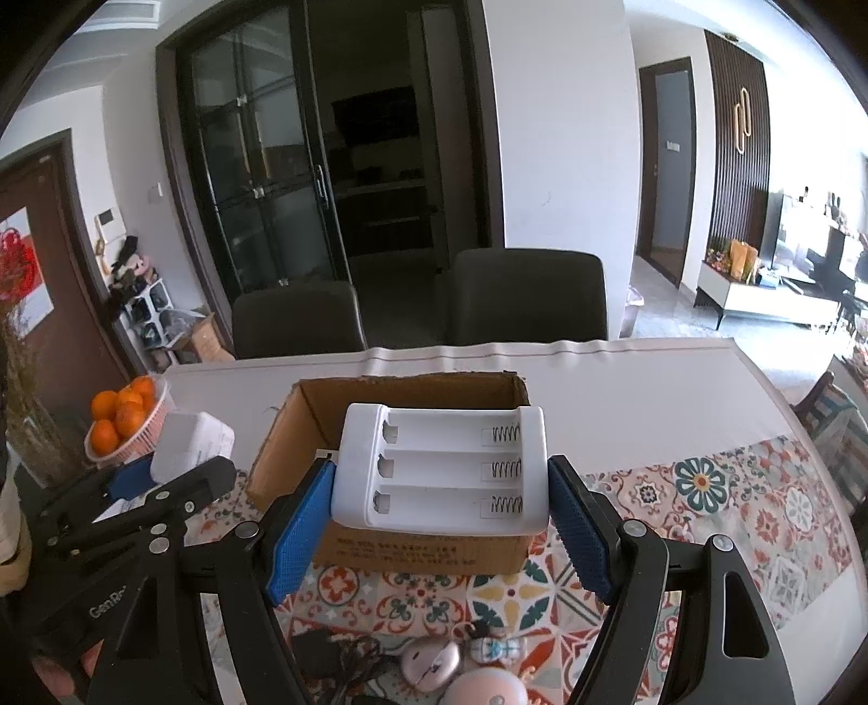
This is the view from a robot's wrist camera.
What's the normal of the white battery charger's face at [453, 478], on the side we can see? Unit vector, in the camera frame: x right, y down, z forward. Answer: [-0.11, -0.49, -0.86]
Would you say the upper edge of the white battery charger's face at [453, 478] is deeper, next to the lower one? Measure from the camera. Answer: yes
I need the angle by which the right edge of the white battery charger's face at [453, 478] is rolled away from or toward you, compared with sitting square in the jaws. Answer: toward by 6 degrees
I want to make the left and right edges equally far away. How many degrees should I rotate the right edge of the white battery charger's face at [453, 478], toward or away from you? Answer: turn it away from me by 3 degrees
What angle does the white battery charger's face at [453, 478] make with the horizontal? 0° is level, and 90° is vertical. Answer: 25 degrees
